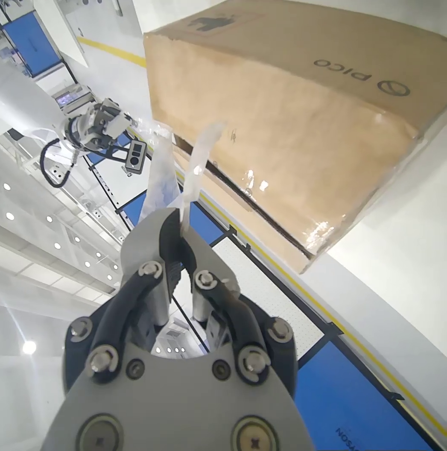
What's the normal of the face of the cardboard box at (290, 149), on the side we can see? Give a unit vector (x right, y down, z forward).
[-0.76, 0.44, -0.48]

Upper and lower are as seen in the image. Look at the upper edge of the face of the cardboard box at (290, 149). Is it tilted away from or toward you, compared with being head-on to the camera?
Toward.

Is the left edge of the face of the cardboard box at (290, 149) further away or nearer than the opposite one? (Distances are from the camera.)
Further away.

